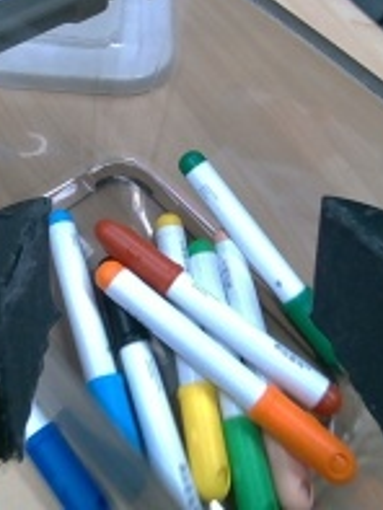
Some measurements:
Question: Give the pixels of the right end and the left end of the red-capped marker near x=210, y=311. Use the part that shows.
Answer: x=336, y=409 and x=97, y=223

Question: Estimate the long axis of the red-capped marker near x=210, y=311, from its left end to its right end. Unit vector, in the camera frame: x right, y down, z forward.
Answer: [0.79, 0.60, -0.13]

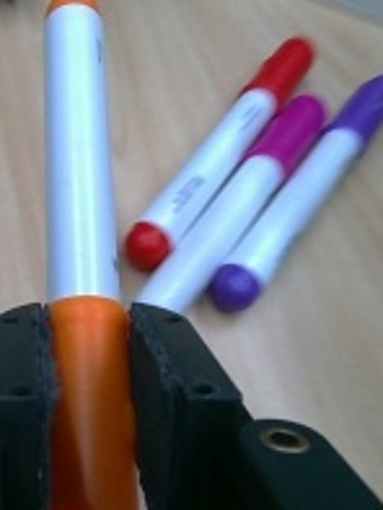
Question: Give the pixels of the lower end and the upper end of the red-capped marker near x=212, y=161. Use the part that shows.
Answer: x=133, y=265 and x=306, y=40

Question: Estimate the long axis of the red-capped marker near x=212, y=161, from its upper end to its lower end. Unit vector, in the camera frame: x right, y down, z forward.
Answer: [-0.44, 0.64, -0.63]

